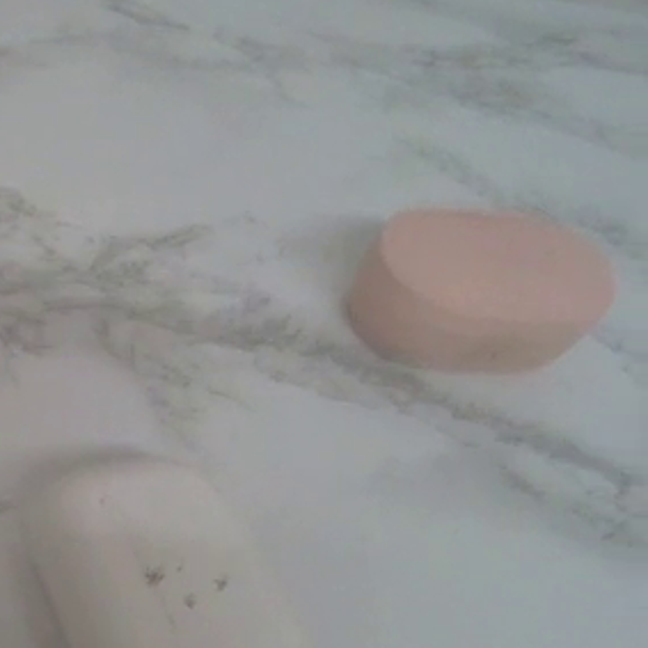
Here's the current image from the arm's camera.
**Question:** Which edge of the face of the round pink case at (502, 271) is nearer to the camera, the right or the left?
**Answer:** the left edge

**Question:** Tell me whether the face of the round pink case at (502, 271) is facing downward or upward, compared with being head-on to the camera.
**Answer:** upward

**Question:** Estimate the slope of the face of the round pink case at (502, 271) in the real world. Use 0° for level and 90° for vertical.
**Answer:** 5 deg

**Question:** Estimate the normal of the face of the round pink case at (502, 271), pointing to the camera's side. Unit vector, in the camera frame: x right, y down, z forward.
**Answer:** x=0.32, y=-0.64, z=-0.69

